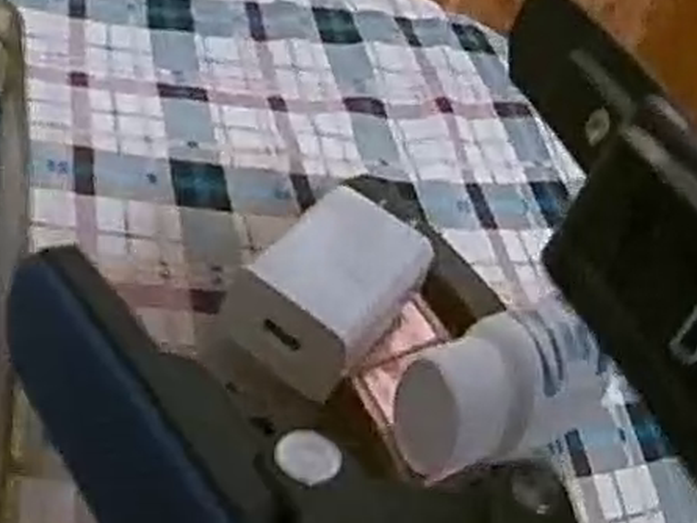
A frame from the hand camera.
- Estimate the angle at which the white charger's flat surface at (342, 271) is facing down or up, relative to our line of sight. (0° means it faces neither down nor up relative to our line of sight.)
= 49 deg up
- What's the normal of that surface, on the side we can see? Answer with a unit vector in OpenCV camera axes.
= (0.32, -0.73, -0.61)
